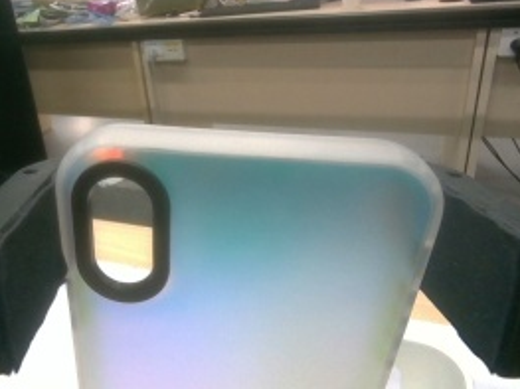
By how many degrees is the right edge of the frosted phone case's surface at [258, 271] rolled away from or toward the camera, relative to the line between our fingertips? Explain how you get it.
Normal (right, down, forward): (0.08, 0.43, -0.90)
Line between the fingertips: (0.99, 0.00, 0.15)
Result: toward by 3°

